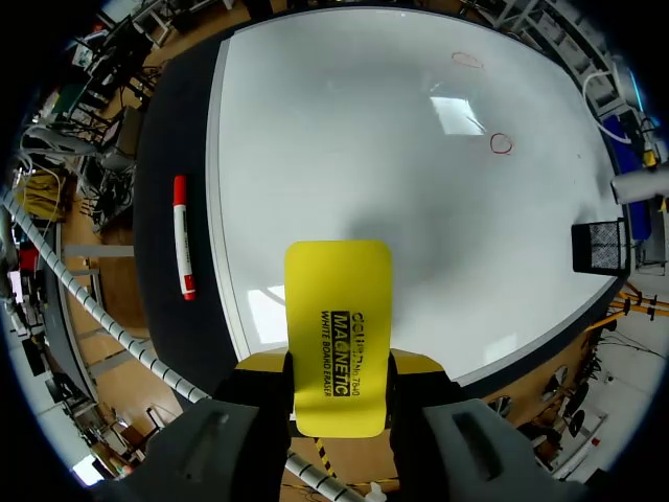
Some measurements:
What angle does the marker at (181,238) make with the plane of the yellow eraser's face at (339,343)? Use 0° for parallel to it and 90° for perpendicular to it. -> 4°
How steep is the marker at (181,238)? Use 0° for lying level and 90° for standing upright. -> 1°
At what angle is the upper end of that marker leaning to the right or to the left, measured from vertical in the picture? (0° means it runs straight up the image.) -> left by 4°
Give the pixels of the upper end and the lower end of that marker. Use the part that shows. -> (180,175) and (190,300)
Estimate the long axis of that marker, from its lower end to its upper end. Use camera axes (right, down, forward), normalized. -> (-0.17, -0.99, 0.03)
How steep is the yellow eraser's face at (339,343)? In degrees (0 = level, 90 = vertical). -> 6°
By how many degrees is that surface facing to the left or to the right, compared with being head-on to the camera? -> left by 1°
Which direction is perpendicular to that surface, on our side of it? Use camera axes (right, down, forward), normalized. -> (-0.04, -0.09, -0.99)
